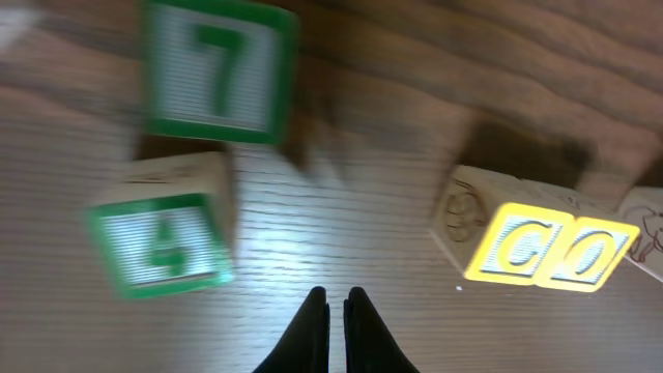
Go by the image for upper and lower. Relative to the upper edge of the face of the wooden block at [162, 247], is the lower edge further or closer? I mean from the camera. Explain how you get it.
Normal (right, down, forward): x=0.17, y=0.40, z=-0.90
Result: Further.
